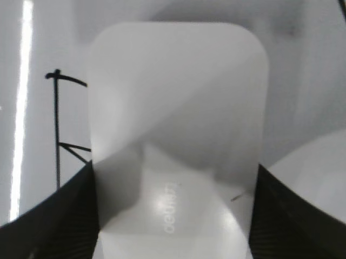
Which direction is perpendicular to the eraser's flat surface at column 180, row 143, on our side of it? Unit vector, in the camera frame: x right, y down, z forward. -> (-0.09, 0.27, -0.96)
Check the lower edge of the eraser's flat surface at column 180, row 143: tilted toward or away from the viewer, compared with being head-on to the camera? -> away from the viewer
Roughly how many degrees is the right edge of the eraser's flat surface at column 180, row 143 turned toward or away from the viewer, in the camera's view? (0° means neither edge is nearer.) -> toward the viewer by 4 deg
